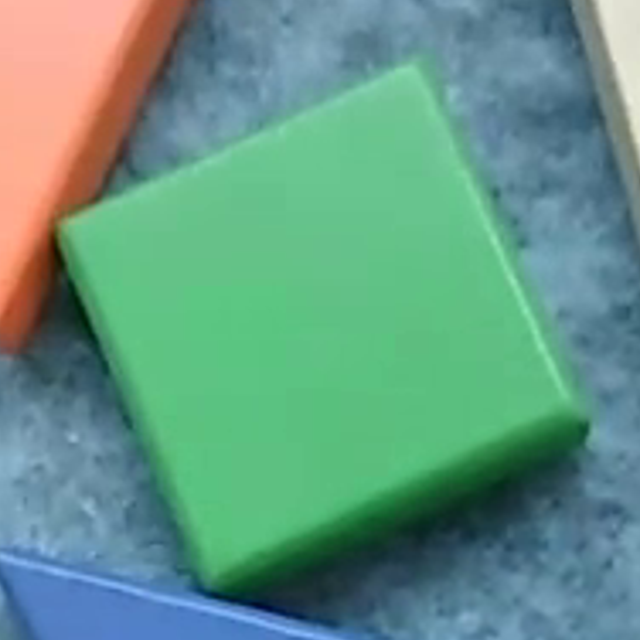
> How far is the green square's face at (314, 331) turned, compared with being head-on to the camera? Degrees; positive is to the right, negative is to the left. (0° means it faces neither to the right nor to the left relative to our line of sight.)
-6
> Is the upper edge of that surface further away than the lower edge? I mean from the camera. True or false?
true
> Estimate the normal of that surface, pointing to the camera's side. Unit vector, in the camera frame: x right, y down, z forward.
(-0.09, -0.37, -0.92)
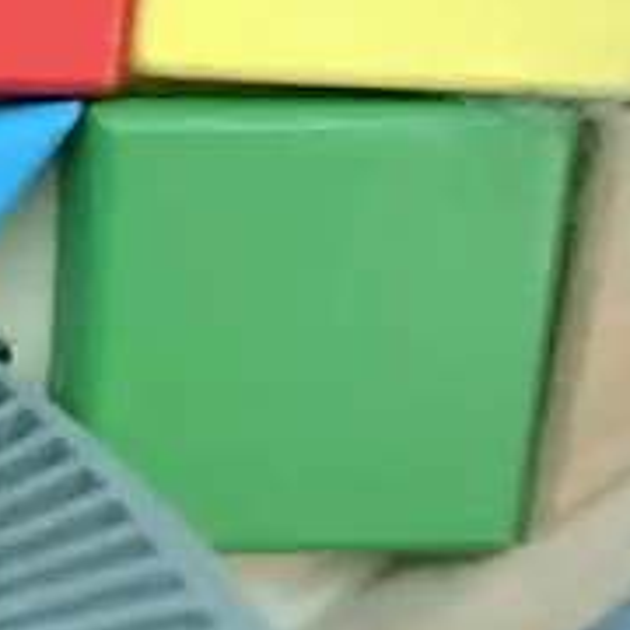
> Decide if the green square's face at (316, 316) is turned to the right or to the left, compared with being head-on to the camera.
right
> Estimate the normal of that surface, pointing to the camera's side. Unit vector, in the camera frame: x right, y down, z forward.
(0.35, 0.35, -0.87)
